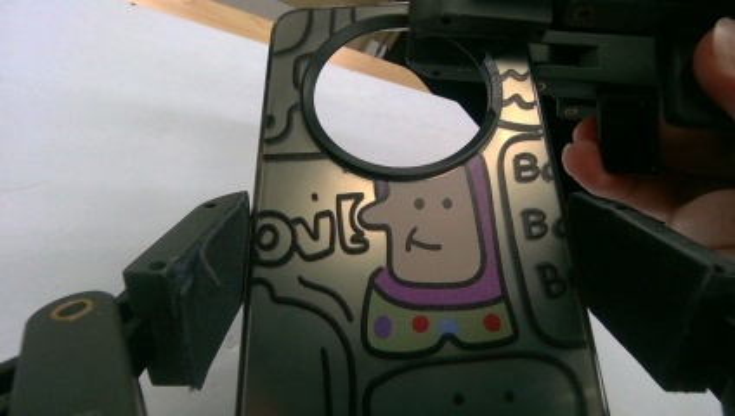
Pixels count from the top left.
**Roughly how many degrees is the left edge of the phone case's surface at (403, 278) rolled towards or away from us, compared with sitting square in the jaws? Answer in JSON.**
{"direction": "away", "degrees": 4}

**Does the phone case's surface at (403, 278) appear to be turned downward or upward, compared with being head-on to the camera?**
Up.

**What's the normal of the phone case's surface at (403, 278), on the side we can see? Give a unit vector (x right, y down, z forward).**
x=-0.06, y=-0.33, z=-0.94

